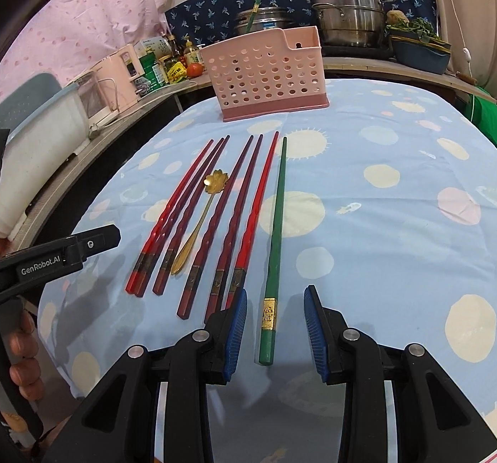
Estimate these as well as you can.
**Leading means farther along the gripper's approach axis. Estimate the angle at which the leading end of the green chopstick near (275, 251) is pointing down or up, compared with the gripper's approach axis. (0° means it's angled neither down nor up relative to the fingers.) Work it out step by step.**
Ends: upper (285, 137); lower (265, 365)
Axis, lower to upper (right, down, forward): (0.15, -0.77, 0.63)
Fingers: (0.12, -0.22, 0.97)
Result: up by 37 degrees

